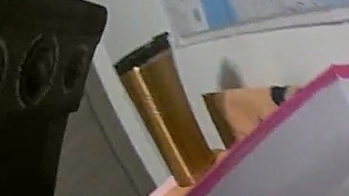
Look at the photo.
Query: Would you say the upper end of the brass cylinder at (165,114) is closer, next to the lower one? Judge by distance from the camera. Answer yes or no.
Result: yes
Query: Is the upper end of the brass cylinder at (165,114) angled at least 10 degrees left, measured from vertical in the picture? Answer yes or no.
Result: yes
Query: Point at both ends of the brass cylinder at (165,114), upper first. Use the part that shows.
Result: (139,46) and (197,181)
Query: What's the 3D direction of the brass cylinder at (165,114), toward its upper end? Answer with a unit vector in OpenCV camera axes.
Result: x=-0.41, y=-0.87, z=-0.29
